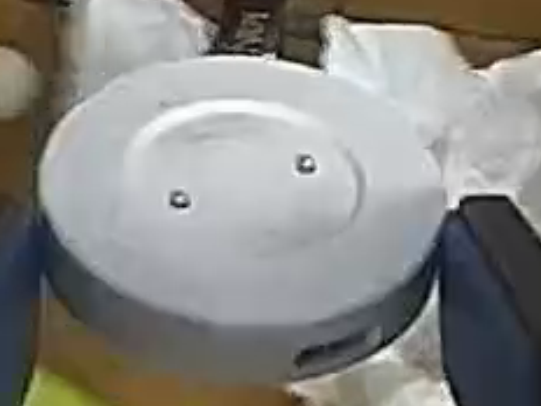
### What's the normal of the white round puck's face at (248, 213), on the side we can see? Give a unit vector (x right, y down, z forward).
(0.02, -0.65, -0.76)

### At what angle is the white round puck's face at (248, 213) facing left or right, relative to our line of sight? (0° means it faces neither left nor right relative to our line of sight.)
1 degree right

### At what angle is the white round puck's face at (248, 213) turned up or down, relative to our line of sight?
40 degrees up

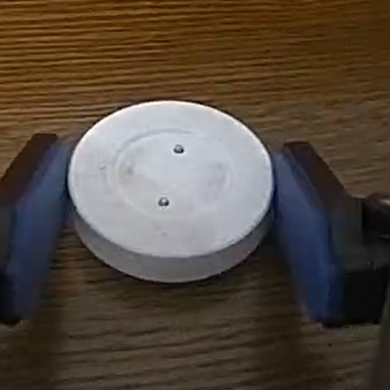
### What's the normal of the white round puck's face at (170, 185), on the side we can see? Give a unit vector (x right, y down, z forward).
(0.04, -0.52, -0.86)

